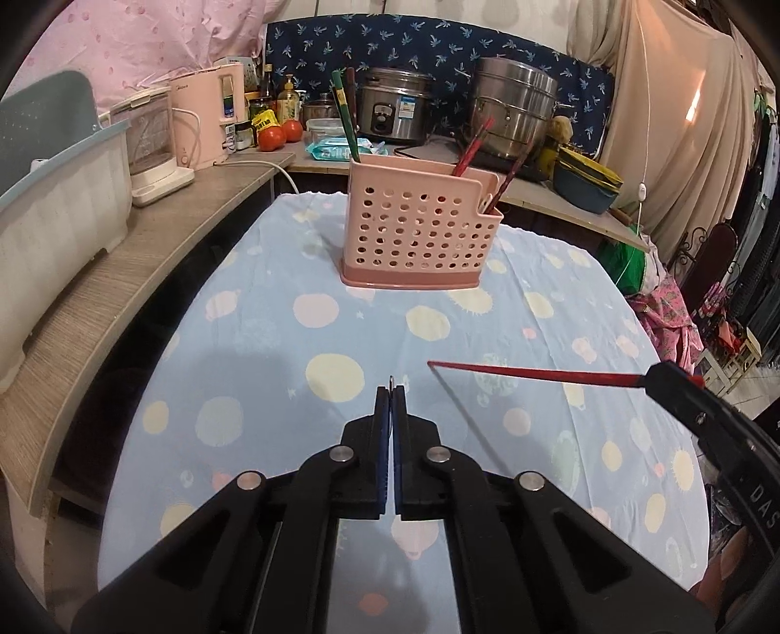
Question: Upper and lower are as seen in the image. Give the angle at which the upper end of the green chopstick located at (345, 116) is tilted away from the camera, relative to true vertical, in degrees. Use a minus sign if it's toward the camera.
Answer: 6

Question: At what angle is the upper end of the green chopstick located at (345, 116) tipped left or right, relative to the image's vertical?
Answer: 14 deg left

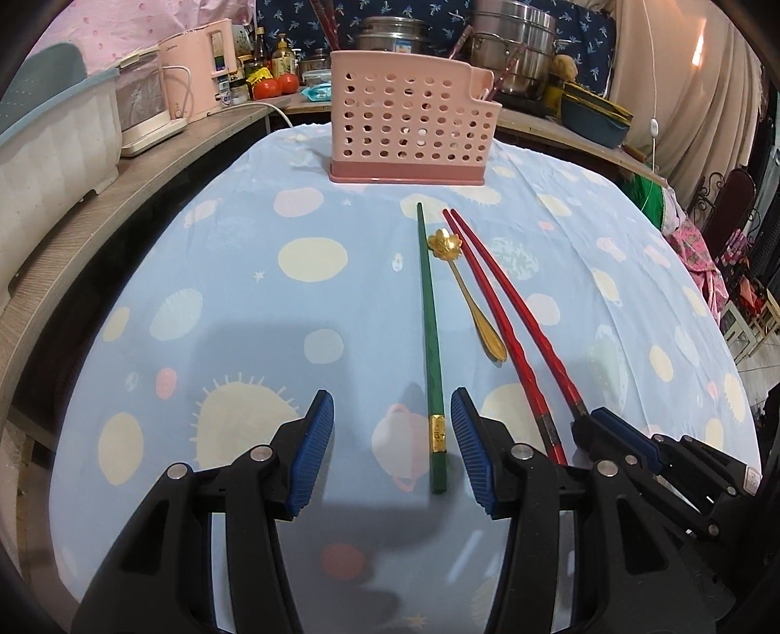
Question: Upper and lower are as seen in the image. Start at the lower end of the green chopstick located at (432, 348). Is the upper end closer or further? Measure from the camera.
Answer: further

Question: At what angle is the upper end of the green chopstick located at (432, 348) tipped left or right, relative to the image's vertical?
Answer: 4 deg left

